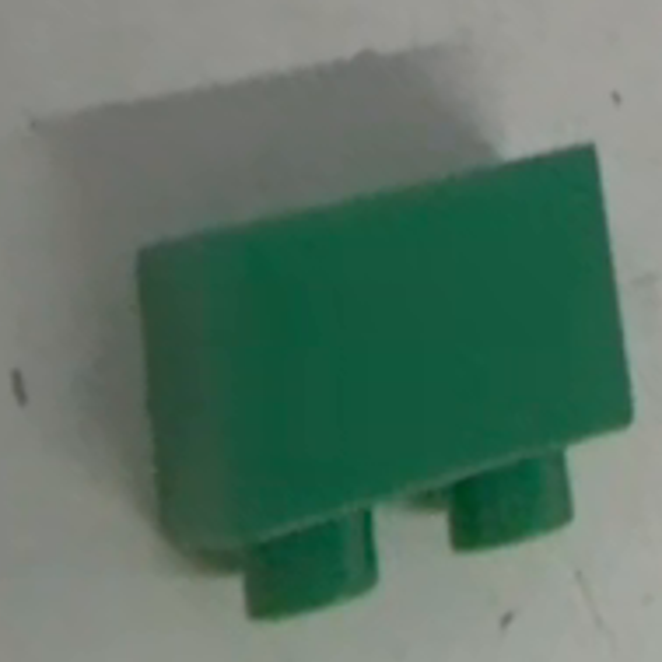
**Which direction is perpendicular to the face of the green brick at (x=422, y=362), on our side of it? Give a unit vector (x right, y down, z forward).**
x=0.38, y=-0.05, z=-0.92

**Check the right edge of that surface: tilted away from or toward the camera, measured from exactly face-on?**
Away.

